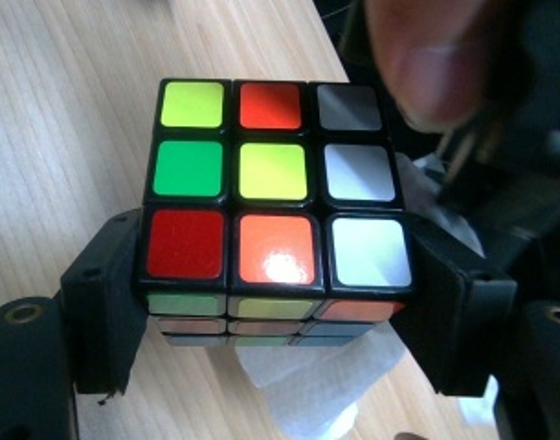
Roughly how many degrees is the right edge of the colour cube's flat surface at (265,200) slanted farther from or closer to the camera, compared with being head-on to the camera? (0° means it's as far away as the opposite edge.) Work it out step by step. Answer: Normal (right, down, forward): x=0.15, y=-0.43, z=-0.89
Result: 8 degrees farther
